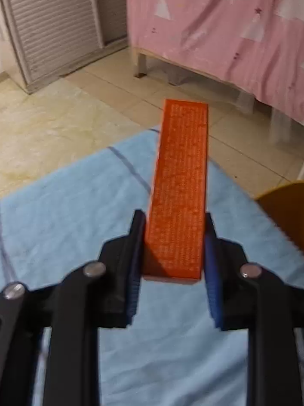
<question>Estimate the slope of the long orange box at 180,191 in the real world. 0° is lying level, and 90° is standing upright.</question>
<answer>12 deg</answer>
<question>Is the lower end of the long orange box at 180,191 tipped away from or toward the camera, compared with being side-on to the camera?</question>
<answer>toward the camera</answer>
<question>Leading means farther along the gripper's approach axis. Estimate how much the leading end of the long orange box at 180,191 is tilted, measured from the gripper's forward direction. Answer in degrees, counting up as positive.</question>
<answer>43</answer>
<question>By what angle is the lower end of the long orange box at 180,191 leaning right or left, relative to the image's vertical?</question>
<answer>left by 5 deg</answer>
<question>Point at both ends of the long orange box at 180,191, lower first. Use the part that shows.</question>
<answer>171,282 and 187,100</answer>
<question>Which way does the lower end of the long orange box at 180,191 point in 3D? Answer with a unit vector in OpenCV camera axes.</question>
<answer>[-0.13, 0.92, -0.37]</answer>
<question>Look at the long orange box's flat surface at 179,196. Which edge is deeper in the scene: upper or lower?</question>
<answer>the upper edge</answer>
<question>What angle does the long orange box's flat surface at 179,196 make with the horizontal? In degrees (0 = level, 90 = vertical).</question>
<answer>13 deg</answer>
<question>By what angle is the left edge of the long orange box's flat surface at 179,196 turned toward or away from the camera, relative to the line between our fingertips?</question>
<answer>toward the camera by 1 deg</answer>
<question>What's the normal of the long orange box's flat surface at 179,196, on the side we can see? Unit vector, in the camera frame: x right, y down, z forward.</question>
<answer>[-0.04, -0.37, -0.93]</answer>
